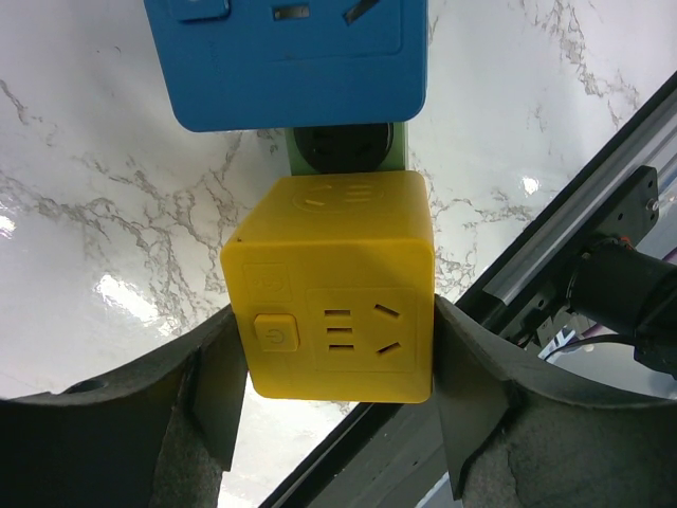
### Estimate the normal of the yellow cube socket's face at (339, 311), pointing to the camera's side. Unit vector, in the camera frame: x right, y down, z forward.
(-0.08, 0.40, -0.91)

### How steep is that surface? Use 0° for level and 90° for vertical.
33°

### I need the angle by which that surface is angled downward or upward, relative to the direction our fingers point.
27° upward

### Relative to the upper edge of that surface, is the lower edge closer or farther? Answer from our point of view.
farther

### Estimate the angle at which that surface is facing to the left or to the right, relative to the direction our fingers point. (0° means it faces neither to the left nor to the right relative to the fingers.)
4° to the left

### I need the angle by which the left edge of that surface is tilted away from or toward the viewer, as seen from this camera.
5° away from the viewer

